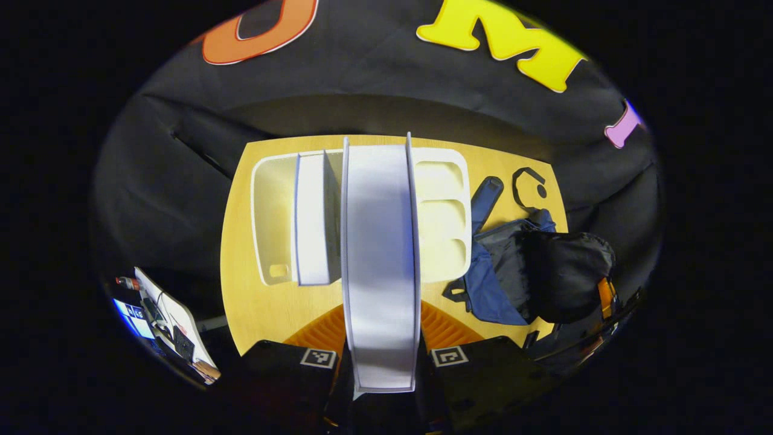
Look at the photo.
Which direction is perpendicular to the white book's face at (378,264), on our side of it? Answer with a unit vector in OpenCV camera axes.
[0.02, -0.22, -0.98]
